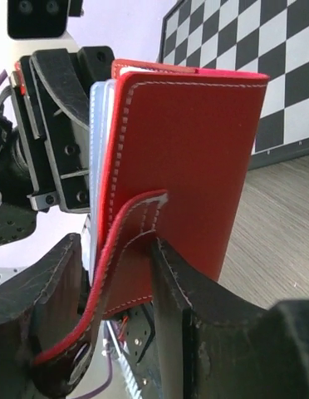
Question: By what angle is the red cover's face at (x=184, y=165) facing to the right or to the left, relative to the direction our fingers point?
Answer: Right by 24°.

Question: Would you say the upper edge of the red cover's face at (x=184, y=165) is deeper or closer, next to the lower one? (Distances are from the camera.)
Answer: Closer.

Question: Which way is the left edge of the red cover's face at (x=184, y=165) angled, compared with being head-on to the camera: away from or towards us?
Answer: Towards.

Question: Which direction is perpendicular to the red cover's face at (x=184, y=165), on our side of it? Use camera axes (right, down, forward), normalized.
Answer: (0.45, 0.43, -0.78)

